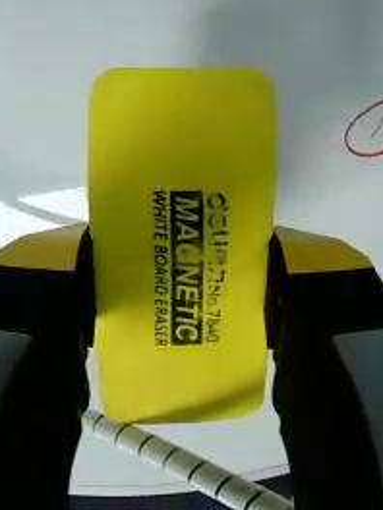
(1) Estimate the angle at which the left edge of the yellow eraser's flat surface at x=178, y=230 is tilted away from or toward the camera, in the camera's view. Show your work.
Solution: Normal (right, down, forward): x=0.10, y=0.27, z=-0.96
Result: 4° toward the camera
